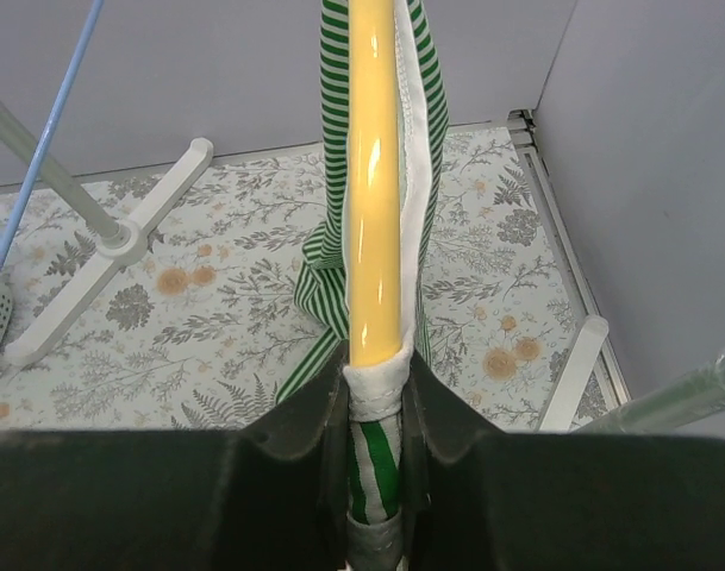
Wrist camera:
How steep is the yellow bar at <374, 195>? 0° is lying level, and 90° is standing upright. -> 17 deg
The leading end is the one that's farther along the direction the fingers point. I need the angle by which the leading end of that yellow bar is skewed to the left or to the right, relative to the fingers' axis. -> 1 deg to the left
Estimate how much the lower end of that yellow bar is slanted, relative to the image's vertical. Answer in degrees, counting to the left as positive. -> -1
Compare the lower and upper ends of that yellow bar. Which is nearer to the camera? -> The lower end
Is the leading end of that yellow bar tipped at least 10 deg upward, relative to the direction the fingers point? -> Yep
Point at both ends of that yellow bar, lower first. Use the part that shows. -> <376, 365> and <371, 0>
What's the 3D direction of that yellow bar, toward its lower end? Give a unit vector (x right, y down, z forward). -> (0.01, 0.99, -0.14)
